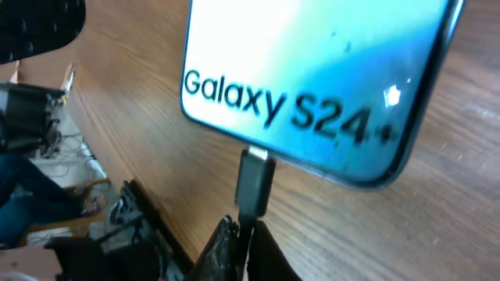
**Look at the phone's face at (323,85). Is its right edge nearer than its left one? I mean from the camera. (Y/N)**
Y

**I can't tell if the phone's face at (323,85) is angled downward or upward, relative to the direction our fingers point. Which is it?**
Up

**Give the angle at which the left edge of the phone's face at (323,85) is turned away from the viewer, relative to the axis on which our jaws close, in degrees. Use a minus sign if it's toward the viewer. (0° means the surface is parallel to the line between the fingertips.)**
35

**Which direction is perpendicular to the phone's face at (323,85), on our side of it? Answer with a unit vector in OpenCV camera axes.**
x=-0.56, y=0.07, z=-0.82

